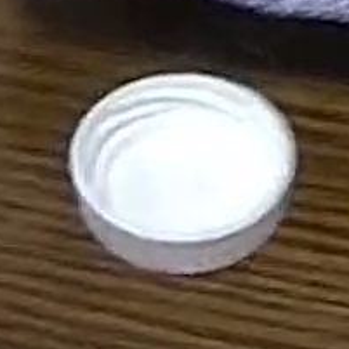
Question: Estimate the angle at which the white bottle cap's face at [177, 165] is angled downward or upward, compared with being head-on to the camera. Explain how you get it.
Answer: Normal (right, down, forward): x=-0.02, y=-0.58, z=-0.81
Result: Up by 36°

